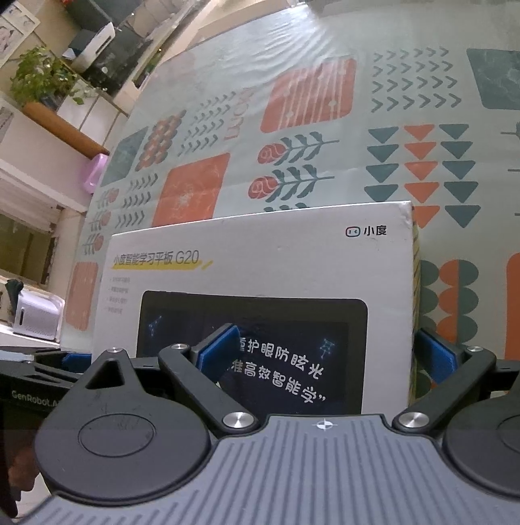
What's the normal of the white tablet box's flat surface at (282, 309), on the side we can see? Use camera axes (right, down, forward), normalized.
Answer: x=-0.50, y=-0.24, z=-0.83
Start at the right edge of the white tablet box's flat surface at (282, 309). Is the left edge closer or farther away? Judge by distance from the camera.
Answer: Farther away.
